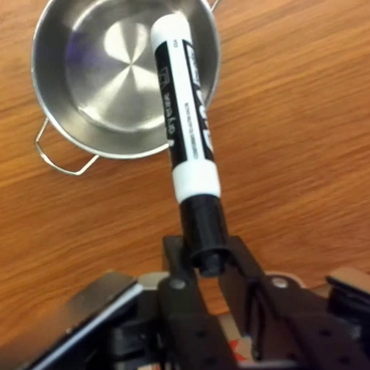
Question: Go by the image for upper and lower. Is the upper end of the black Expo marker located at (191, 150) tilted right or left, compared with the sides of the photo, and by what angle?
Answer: 9 deg left.

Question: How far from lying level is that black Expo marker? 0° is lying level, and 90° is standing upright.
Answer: 40 deg.

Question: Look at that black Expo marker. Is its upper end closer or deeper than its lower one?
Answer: Deeper.

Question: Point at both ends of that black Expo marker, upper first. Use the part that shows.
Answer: (169, 14) and (212, 276)

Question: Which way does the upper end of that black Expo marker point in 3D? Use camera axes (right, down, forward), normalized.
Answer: [-0.14, -0.90, 0.41]

